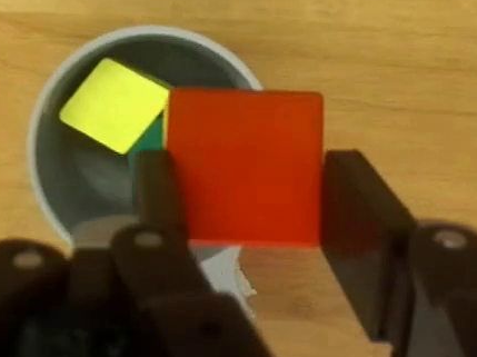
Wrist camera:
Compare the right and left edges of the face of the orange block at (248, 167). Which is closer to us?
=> the left edge
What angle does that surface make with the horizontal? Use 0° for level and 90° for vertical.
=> 21°
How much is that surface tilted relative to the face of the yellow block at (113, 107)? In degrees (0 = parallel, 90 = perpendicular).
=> 21°
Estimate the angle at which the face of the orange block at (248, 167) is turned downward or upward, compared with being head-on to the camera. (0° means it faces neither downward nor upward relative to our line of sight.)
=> upward by 9°
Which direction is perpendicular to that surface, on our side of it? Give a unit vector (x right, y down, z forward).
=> [0.18, -0.13, -0.98]
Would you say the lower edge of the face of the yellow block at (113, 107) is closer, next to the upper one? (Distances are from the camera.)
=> no
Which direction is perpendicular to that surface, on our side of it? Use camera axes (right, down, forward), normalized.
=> [0.13, 0.23, -0.96]
